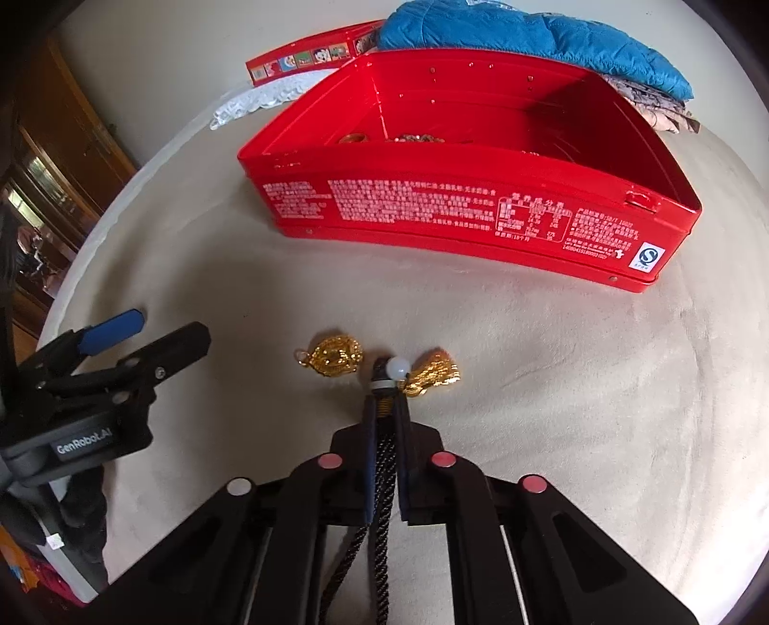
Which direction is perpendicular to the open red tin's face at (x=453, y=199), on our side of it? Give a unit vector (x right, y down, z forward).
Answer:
(-0.29, 0.85, -0.43)
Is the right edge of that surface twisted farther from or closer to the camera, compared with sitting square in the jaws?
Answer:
closer
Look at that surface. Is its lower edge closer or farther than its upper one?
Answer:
farther
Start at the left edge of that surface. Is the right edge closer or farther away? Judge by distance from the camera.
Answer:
closer
